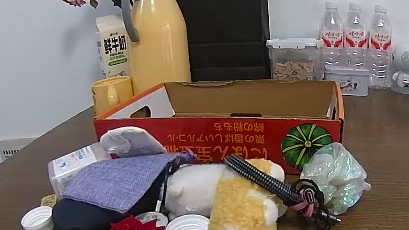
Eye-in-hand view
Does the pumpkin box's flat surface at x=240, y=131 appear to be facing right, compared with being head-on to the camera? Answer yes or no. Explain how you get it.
Normal (right, down, forward): [-0.33, 0.34, -0.88]
Result: no
